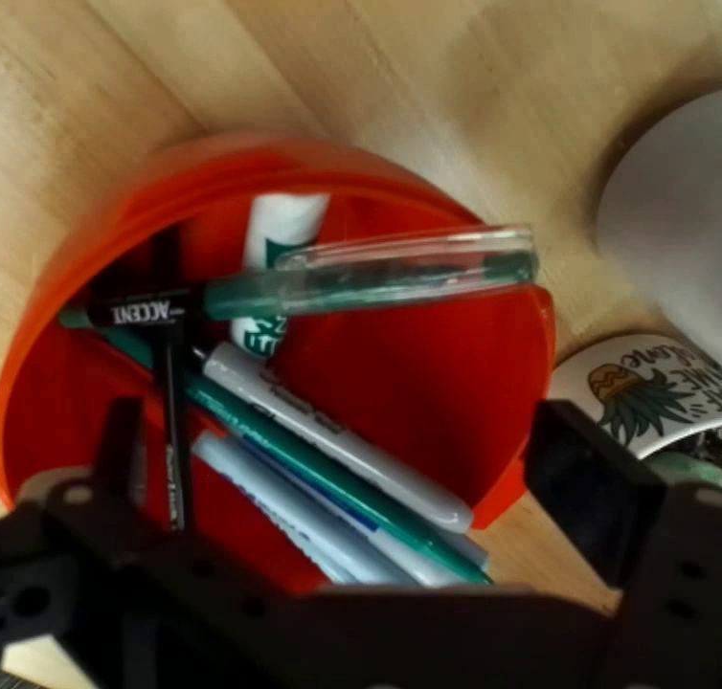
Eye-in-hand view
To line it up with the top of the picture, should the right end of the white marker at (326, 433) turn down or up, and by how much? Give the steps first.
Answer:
Ends: right (467, 529); left (197, 346)
Result: turn it up by 34°
